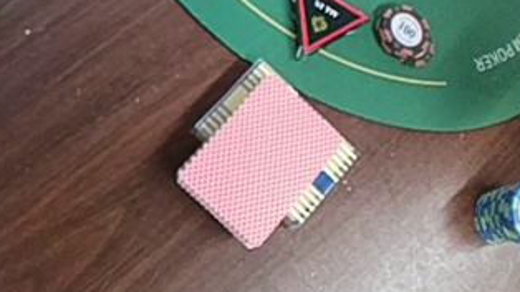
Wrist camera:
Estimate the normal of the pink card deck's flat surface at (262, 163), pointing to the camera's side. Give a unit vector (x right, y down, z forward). (0.25, -0.20, -0.95)
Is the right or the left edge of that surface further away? the right edge
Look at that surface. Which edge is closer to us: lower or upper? the lower edge
